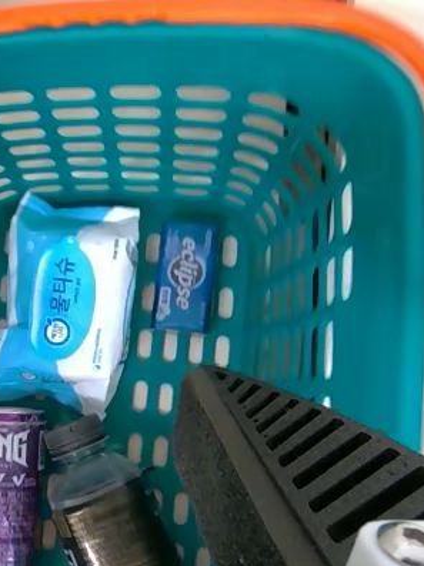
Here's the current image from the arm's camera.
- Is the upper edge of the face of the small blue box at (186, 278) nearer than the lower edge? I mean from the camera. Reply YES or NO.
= NO
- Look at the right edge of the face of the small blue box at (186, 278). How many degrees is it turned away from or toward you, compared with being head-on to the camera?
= 3 degrees away.
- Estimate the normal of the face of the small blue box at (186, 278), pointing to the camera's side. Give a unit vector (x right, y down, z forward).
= x=0.09, y=-0.19, z=-0.98
